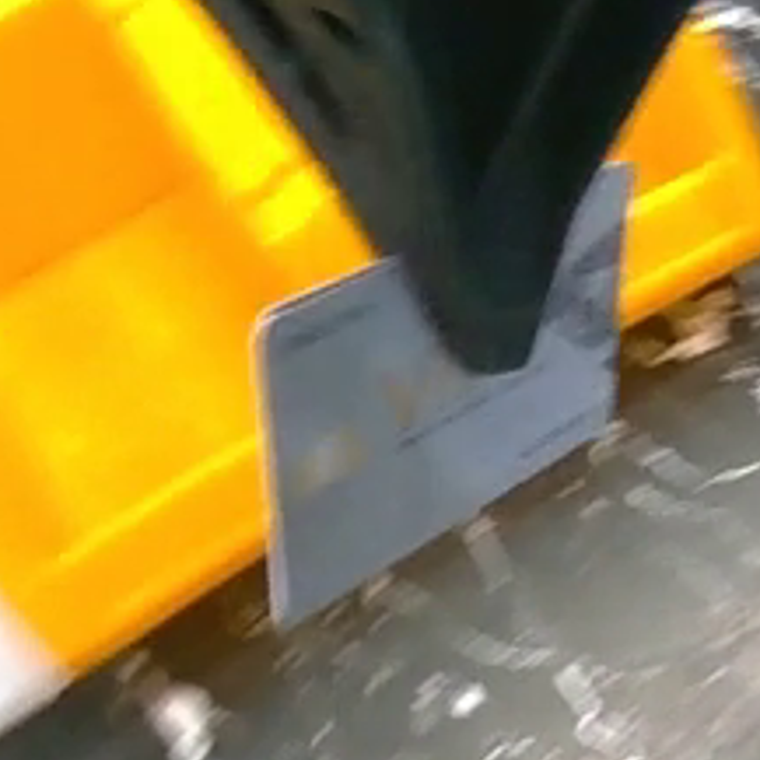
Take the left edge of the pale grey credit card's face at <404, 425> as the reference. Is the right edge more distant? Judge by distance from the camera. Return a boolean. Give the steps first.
Normal (right, down, forward): [0.63, 0.42, -0.65]
Result: true
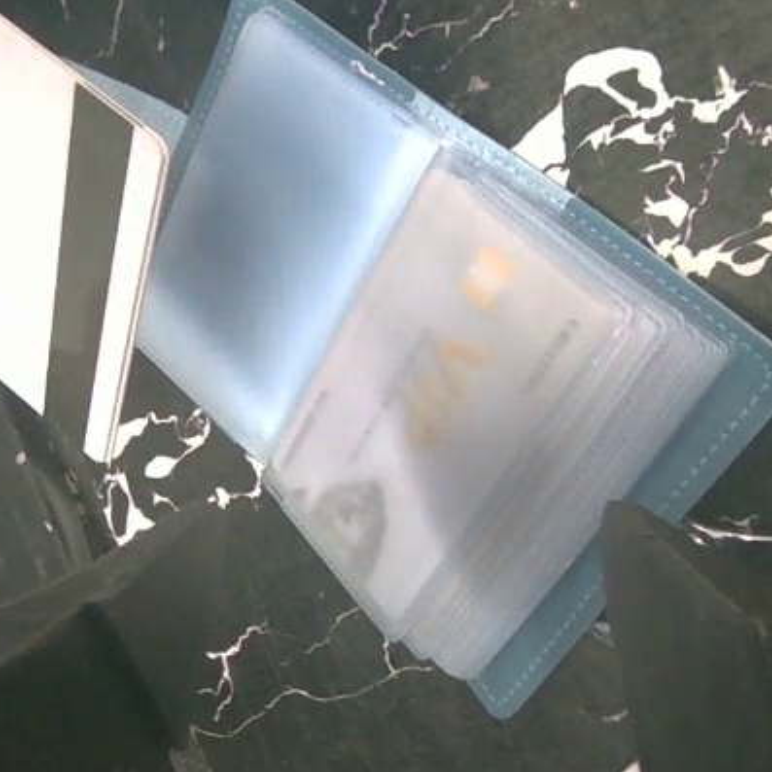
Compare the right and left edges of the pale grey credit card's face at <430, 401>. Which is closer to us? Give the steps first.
Normal (right, down, forward): [-0.66, 0.04, -0.75]
Result: right
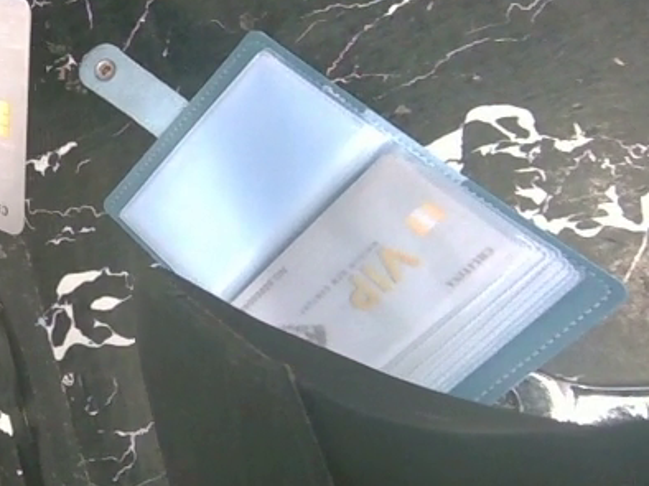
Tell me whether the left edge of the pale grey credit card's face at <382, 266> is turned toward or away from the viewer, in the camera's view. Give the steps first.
Normal (right, down, forward): [-0.26, -0.12, -0.96]
Result: away
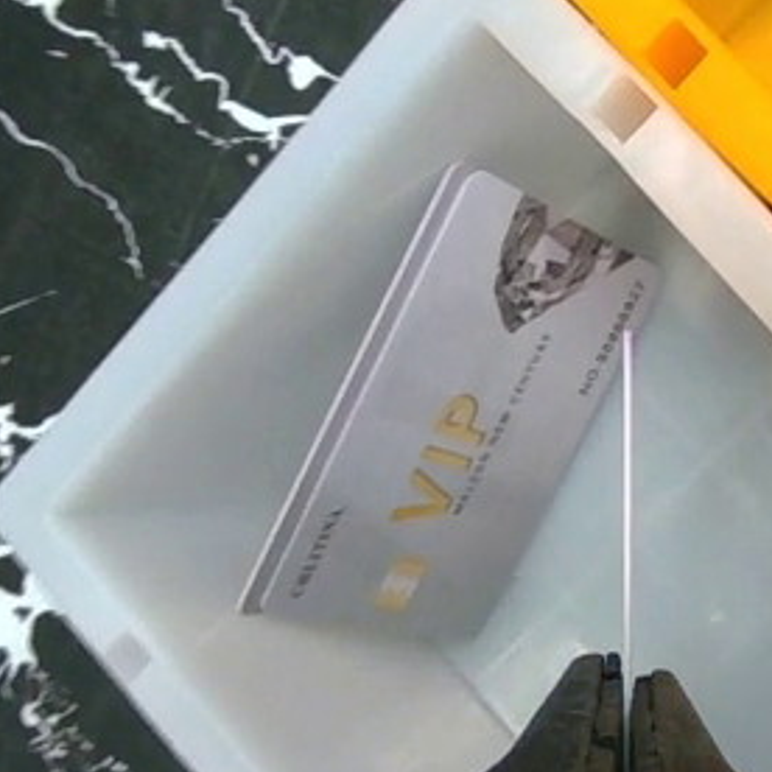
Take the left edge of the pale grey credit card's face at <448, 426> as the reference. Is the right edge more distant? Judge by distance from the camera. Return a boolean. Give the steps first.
Normal (right, down, forward): [0.50, 0.40, -0.77]
Result: true
